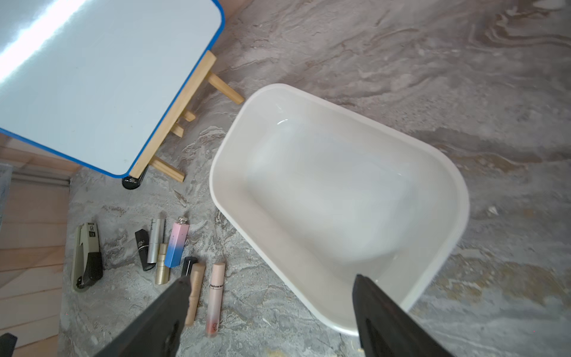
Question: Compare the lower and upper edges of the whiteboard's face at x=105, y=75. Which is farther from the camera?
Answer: the lower edge

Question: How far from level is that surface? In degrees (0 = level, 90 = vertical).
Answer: 66 deg

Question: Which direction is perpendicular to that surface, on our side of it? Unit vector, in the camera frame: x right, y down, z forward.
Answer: [0.36, 0.55, -0.75]

